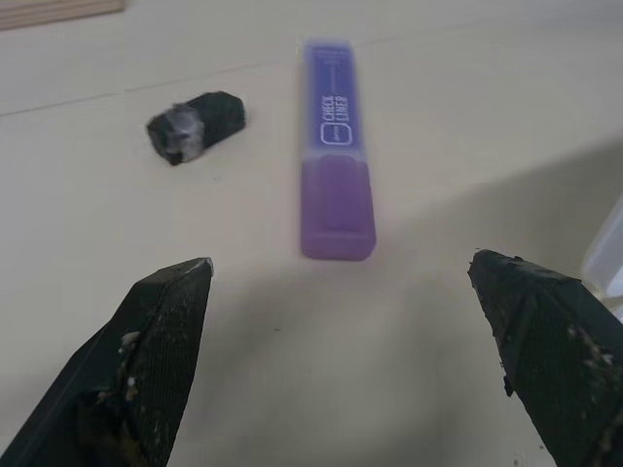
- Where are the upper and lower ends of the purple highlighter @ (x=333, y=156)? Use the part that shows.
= (x=325, y=39) and (x=341, y=261)
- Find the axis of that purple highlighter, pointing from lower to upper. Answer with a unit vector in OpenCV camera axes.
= x=-0.02, y=-0.85, z=0.53
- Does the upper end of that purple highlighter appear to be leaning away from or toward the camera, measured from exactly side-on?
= away
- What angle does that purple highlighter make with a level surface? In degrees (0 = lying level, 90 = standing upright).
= 1°
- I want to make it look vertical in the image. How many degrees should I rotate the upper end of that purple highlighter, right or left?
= turn it right by 4°
